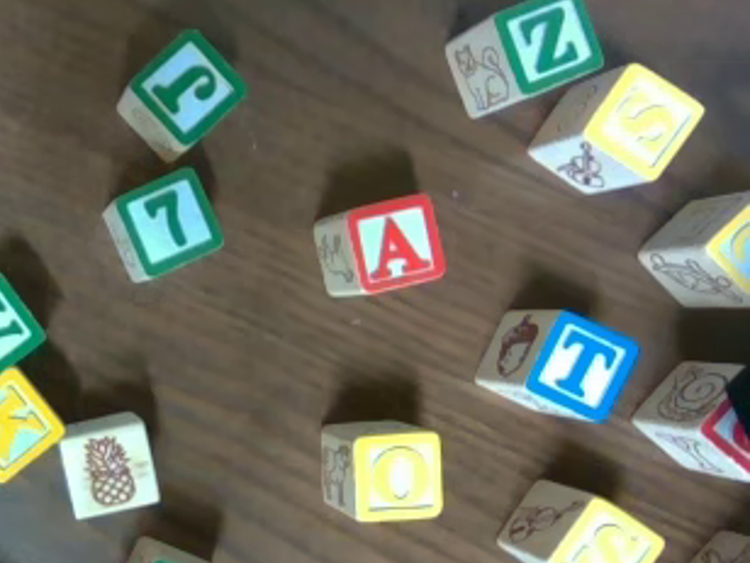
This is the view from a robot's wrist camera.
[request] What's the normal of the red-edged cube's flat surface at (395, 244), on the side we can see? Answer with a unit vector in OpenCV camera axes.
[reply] x=0.41, y=-0.02, z=-0.91
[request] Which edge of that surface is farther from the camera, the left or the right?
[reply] Right
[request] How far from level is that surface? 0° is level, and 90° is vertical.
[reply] 1°
